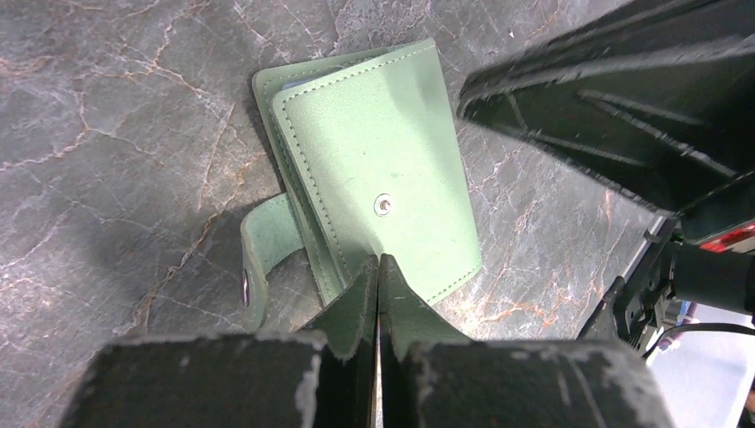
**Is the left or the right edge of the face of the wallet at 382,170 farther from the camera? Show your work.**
Normal (right, down, forward): (0.55, 0.18, -0.81)
Result: right

